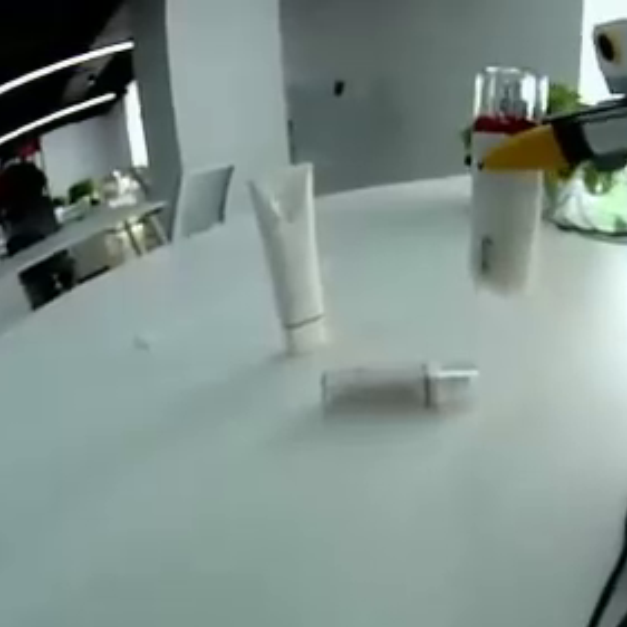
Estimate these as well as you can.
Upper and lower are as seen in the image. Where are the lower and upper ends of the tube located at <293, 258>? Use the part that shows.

<307, 350> and <282, 168>

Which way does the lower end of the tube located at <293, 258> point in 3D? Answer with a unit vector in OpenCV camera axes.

[0.14, 0.93, 0.35]

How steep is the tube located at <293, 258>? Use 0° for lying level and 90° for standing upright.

88°.

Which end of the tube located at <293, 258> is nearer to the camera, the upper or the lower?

Upper.

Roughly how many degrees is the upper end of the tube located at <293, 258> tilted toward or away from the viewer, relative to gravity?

Away by 2°.

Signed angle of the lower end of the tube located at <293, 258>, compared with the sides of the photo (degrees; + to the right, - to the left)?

8

